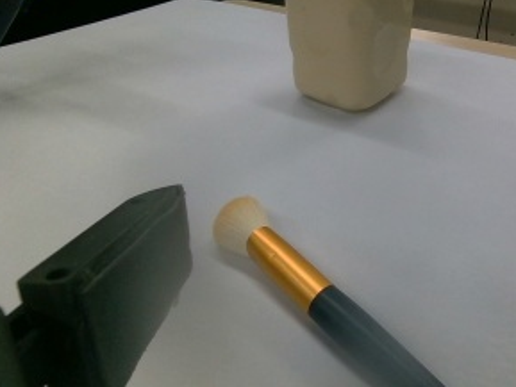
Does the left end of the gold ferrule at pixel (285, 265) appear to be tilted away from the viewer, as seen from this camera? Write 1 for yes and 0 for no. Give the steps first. Ends: left (252, 233); right (318, 297)
Axis, right to left (right, down, forward): (-0.58, -0.51, 0.64)
Result: 1
